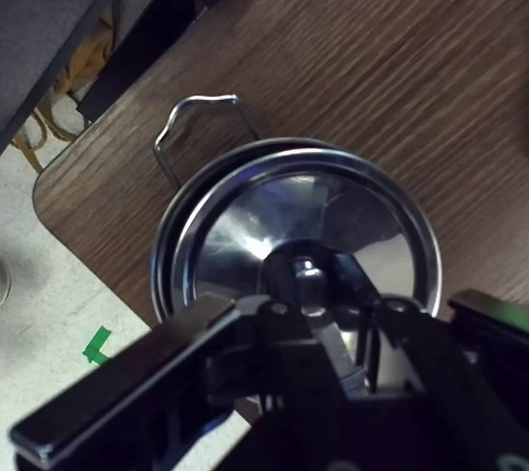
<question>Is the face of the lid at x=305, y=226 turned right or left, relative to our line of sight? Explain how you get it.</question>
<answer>Normal (right, down, forward): [0.14, 0.24, -0.96]
Result: right</answer>
